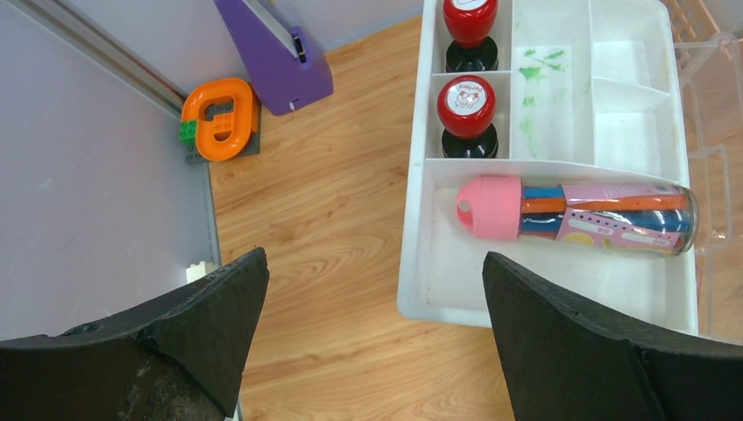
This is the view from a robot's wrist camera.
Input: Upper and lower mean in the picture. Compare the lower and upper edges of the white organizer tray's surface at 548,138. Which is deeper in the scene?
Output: The upper edge
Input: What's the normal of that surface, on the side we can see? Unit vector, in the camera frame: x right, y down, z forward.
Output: x=-0.24, y=-0.26, z=-0.93
